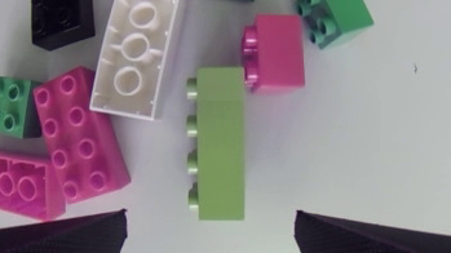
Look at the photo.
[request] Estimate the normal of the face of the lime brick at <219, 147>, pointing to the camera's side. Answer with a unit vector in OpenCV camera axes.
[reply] x=0.01, y=0.01, z=-1.00
